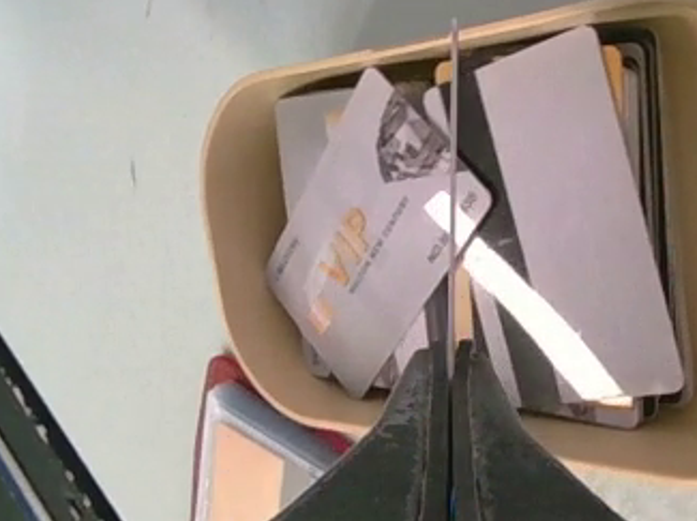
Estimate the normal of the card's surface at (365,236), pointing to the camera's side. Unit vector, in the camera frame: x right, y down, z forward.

(-0.72, 0.18, -0.67)

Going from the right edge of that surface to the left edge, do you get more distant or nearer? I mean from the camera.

More distant

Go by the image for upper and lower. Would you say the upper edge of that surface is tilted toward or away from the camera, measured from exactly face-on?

Toward the camera

